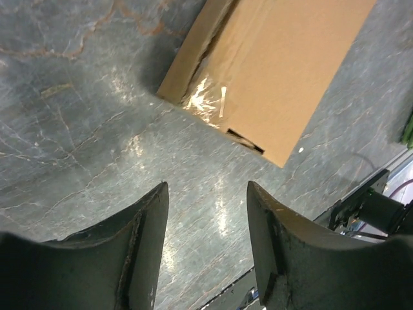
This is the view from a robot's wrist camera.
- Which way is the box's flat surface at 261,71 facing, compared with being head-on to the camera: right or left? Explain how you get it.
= Normal (right, down, forward): (0.59, 0.36, -0.72)
Result: right
